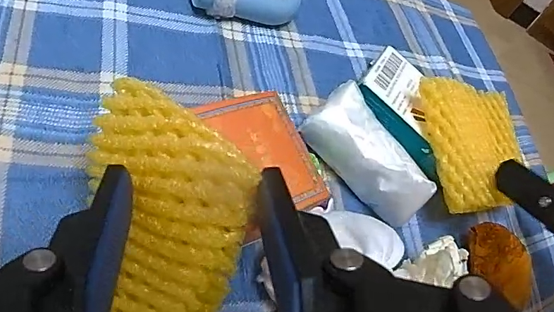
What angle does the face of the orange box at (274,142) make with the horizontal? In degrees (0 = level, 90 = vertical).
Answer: 3°
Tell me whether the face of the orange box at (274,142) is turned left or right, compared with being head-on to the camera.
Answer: Right
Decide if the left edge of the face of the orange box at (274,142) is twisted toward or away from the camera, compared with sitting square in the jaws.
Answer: Toward the camera
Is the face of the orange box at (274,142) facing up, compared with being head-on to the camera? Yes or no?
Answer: Yes
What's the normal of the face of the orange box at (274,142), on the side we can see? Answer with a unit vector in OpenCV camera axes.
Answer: (0.48, -0.40, -0.78)
